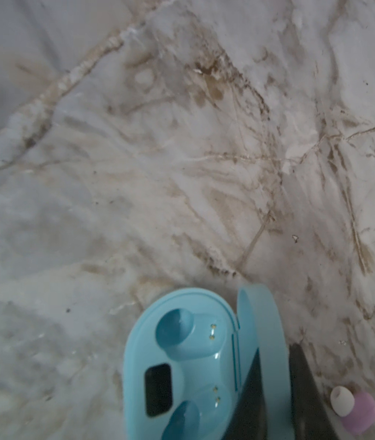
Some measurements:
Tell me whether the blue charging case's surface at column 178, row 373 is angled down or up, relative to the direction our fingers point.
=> Up.
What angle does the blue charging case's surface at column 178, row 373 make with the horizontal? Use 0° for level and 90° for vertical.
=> 3 degrees.
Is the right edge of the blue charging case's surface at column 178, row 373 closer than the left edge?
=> Nope.
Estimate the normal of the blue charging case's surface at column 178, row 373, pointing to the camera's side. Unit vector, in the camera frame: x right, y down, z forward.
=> (0.15, -0.10, -0.98)
